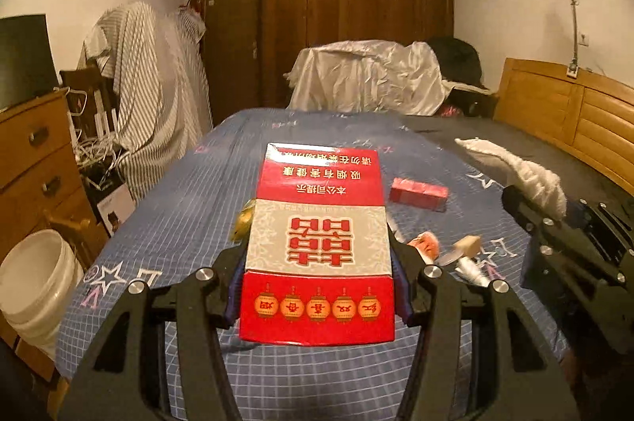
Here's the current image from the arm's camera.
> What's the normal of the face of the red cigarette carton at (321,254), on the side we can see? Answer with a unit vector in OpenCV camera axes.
[0.05, -0.42, -0.91]
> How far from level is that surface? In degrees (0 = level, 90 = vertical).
31 degrees
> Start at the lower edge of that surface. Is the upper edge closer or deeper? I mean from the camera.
deeper
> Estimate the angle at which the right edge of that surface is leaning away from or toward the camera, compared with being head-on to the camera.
away from the camera by 4 degrees
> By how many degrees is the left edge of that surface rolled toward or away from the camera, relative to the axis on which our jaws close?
toward the camera by 2 degrees
